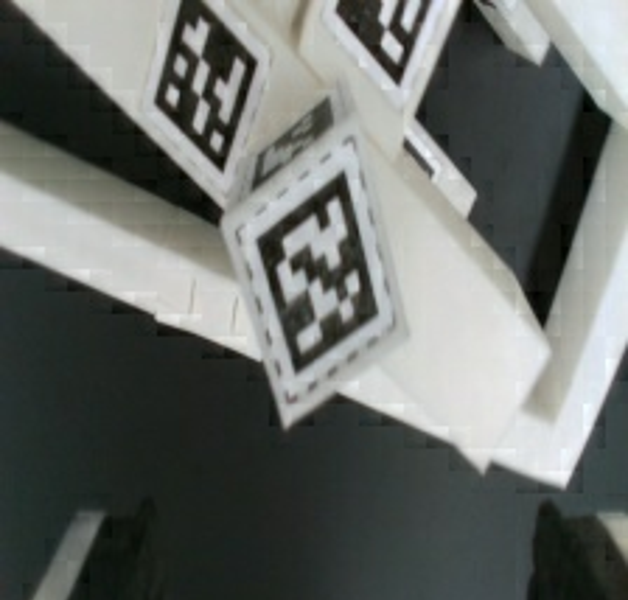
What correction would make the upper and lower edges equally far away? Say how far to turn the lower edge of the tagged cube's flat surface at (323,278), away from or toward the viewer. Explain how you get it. Normal (right, down, forward): (0.01, 0.41, -0.91)
Result: Turn it toward the viewer by 23°.
